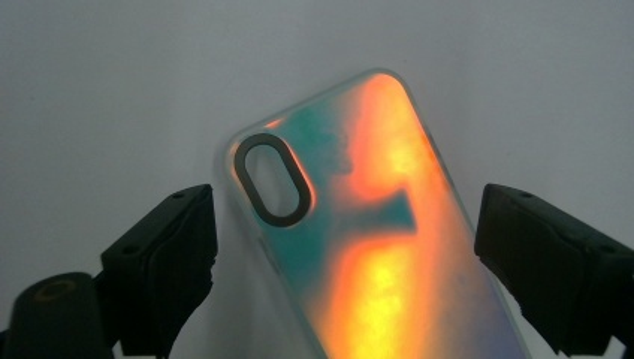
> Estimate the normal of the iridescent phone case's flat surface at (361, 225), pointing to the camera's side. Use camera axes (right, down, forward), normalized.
x=0.18, y=0.01, z=-0.98
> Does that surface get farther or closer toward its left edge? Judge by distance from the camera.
closer
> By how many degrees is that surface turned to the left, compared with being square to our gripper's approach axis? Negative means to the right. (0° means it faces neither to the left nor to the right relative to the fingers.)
-11
